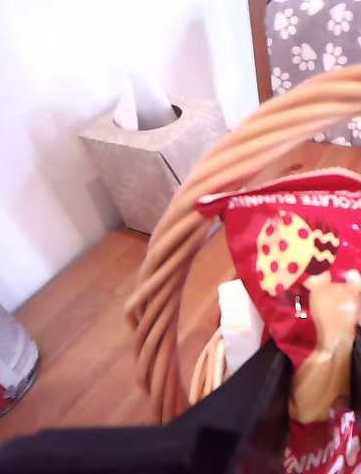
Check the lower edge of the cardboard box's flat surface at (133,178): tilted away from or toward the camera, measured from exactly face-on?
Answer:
Away.
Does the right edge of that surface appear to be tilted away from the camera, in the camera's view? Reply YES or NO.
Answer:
NO
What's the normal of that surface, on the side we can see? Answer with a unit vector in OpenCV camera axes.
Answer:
x=-0.60, y=0.64, z=-0.47
